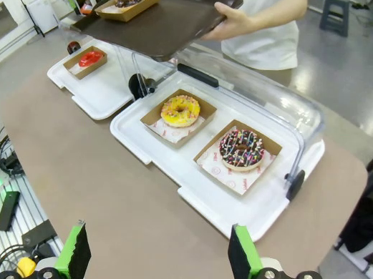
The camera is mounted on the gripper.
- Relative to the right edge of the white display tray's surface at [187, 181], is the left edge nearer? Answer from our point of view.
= no
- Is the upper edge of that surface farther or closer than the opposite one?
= farther
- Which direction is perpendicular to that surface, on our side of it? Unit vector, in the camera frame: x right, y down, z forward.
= [-0.15, -0.61, -0.78]
